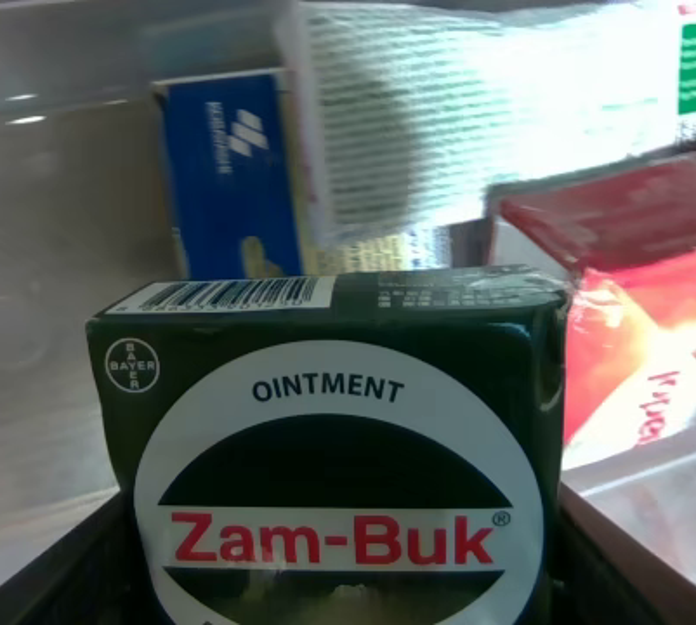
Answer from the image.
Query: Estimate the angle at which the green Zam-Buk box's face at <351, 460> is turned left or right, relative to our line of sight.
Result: 3 degrees left
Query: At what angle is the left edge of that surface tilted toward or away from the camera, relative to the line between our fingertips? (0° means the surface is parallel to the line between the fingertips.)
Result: 5 degrees away
